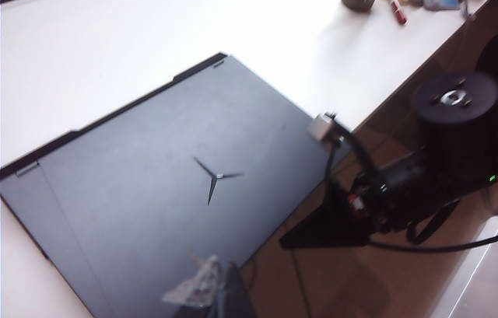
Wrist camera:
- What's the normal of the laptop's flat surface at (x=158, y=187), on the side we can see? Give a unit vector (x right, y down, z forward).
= x=0.18, y=-0.56, z=-0.81
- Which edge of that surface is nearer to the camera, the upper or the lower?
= the lower edge
